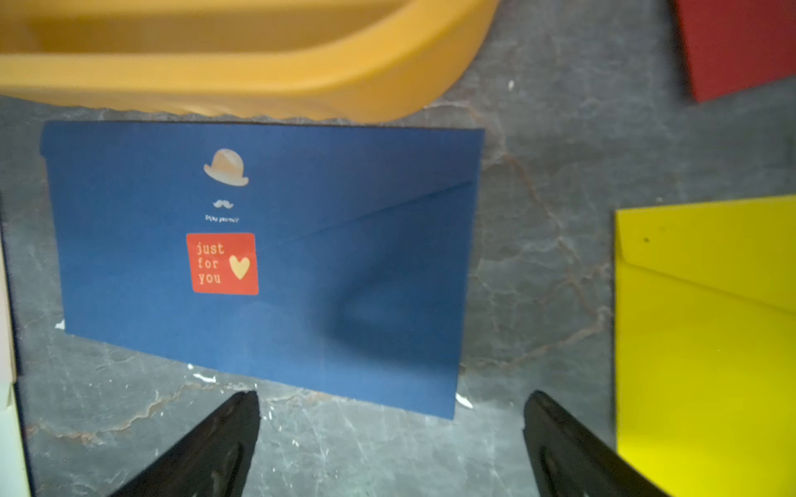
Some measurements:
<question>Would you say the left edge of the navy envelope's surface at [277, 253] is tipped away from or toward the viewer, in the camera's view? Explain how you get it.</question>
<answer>Normal (right, down, forward): (-0.18, 0.13, -0.97)
Result: away</answer>
